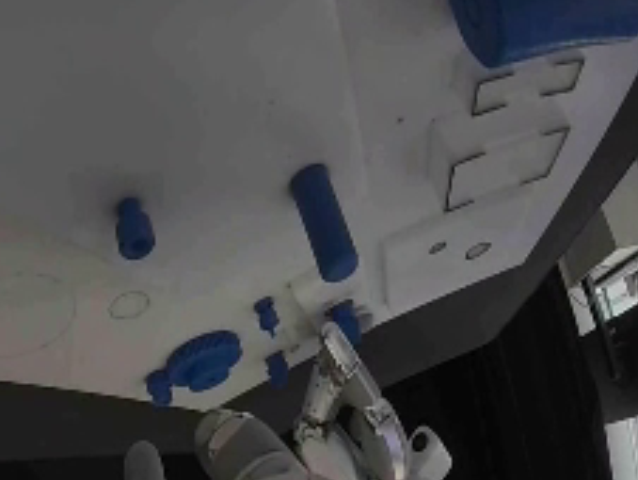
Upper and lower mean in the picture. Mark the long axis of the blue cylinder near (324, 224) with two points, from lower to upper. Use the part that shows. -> (343, 279) and (304, 169)
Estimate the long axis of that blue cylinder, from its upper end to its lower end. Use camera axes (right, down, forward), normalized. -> (0.35, 0.84, -0.42)
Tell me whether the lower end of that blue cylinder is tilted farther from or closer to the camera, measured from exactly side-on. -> closer to the camera
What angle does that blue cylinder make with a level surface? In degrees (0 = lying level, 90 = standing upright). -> 88 degrees
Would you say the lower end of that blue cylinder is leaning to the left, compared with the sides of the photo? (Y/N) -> N
